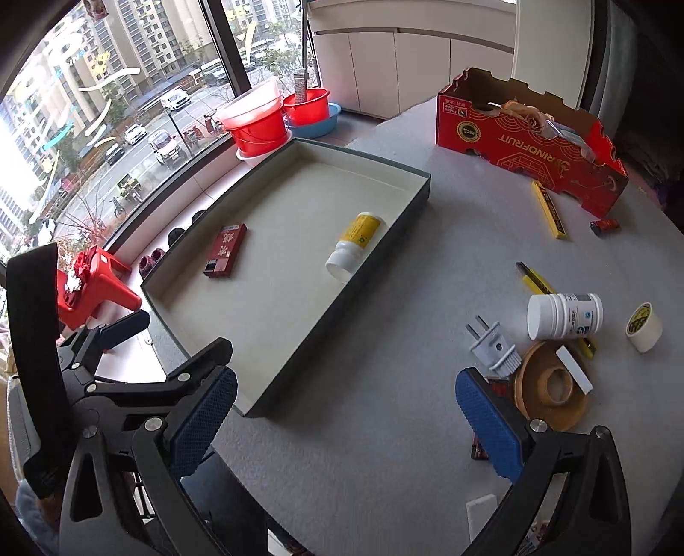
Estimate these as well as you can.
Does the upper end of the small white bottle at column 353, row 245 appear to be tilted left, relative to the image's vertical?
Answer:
no
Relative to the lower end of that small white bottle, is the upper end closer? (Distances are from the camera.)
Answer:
no
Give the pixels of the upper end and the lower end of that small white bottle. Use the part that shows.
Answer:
column 371, row 212 and column 334, row 278
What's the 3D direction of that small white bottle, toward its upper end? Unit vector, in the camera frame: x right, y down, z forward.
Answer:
[0.46, -0.84, 0.30]
